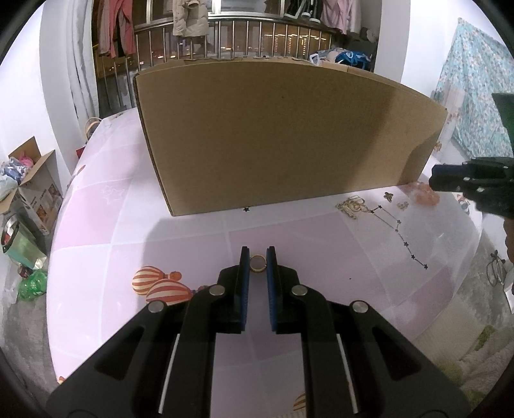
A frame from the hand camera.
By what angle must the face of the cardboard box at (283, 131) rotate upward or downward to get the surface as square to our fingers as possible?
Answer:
Turn it 32° upward
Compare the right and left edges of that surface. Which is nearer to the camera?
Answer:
The left edge
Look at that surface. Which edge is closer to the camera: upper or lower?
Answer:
The upper edge
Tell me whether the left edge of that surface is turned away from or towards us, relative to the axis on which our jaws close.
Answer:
Towards us
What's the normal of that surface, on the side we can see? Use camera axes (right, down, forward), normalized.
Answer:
x=0.21, y=0.73, z=-0.65
